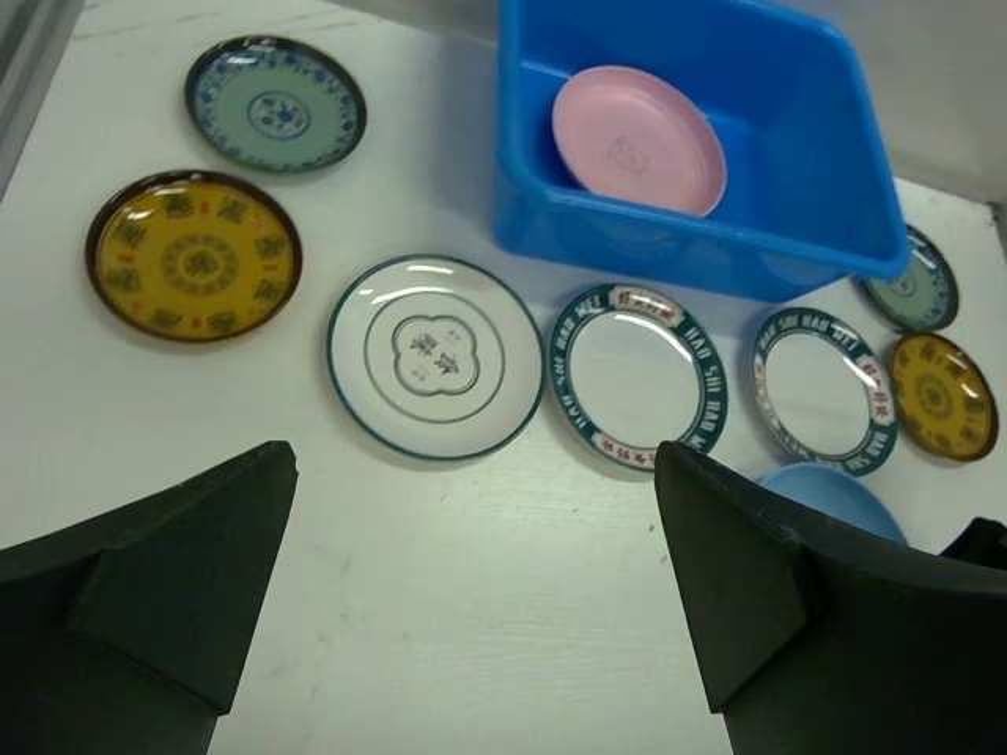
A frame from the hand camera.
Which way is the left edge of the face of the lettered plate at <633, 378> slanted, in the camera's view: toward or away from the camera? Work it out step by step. Normal (right, down, forward): x=0.30, y=-0.33, z=-0.89
Result: toward
